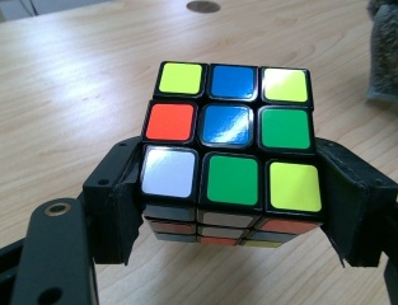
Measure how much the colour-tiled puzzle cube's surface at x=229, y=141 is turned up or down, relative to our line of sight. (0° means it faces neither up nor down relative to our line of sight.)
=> 29° up
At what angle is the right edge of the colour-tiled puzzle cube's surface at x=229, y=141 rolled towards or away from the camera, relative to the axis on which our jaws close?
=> 2° towards the camera
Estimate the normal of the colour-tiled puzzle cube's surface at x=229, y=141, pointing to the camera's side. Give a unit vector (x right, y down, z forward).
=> x=-0.03, y=-0.44, z=-0.90
